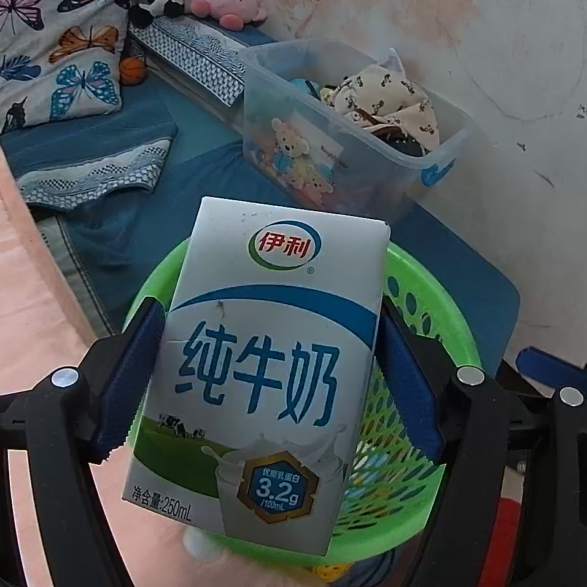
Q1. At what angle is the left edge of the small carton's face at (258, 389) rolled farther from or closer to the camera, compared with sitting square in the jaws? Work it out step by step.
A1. Normal (right, down, forward): x=-0.05, y=-0.33, z=-0.94
Line between the fingertips: x=1.00, y=-0.01, z=0.09
Result: Farther by 8 degrees

